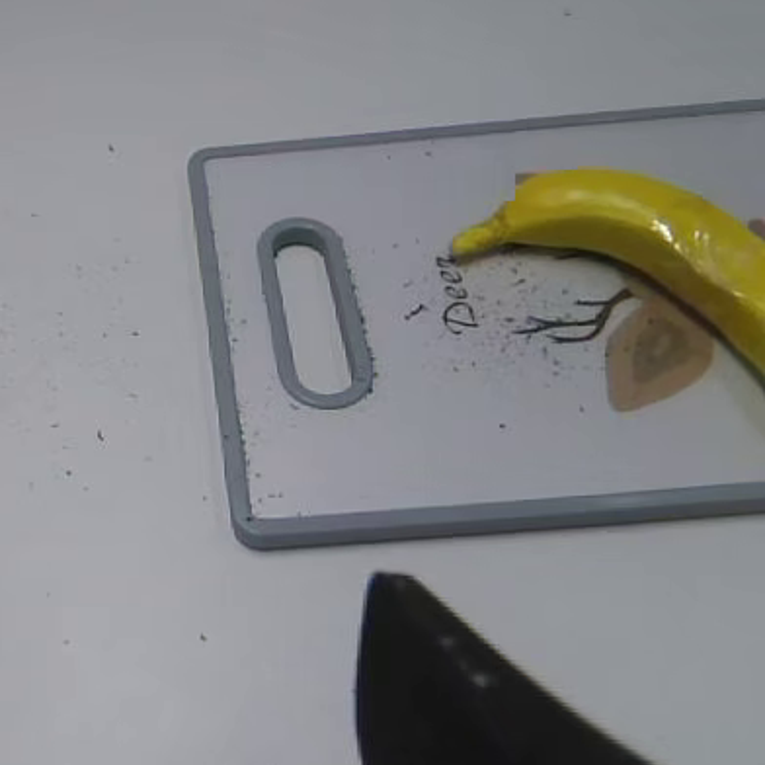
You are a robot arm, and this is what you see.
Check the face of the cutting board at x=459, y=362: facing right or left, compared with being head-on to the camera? right
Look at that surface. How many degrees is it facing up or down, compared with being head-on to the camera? up by 39°
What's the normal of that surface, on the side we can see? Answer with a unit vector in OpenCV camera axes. x=0.13, y=-0.60, z=-0.79
